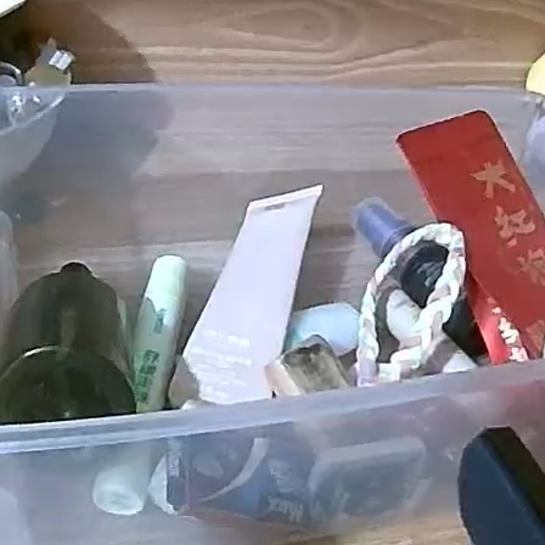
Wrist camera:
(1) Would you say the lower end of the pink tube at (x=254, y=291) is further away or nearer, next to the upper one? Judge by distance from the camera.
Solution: nearer
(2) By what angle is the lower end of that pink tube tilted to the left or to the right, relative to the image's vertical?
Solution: 21° to the left
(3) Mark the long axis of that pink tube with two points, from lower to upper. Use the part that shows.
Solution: (x=210, y=404) and (x=297, y=177)
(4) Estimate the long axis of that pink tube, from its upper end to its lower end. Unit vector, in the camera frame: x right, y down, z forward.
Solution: [-0.26, 0.71, -0.65]
